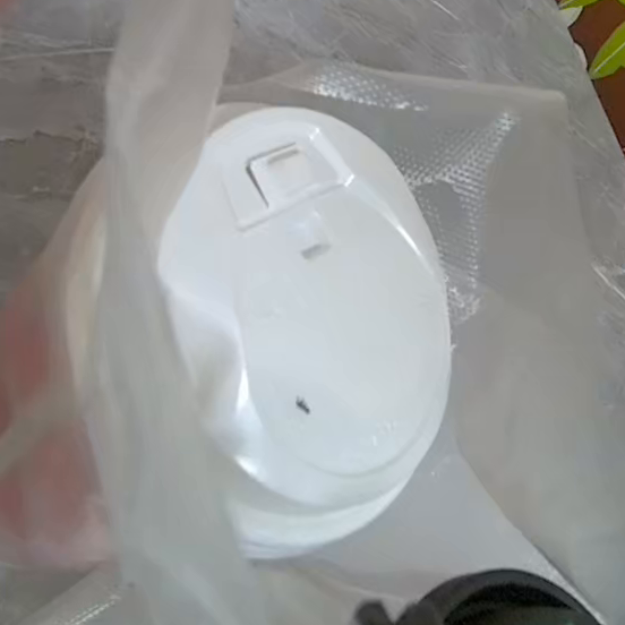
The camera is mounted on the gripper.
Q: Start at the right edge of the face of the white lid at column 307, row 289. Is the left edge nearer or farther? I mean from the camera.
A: nearer
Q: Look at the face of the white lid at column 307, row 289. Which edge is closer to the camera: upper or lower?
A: lower
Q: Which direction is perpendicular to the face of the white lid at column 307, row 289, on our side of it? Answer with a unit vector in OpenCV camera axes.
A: x=0.61, y=-0.25, z=-0.75
